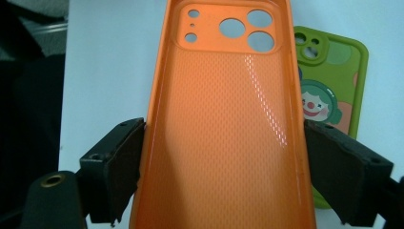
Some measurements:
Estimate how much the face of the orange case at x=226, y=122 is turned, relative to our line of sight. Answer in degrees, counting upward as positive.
19
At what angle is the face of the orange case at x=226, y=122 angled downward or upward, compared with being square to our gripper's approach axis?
39 deg up
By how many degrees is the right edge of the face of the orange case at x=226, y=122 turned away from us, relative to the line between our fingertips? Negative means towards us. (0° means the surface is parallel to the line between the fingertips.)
-1
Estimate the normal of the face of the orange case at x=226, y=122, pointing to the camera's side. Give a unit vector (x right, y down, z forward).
x=0.00, y=-0.36, z=-0.93
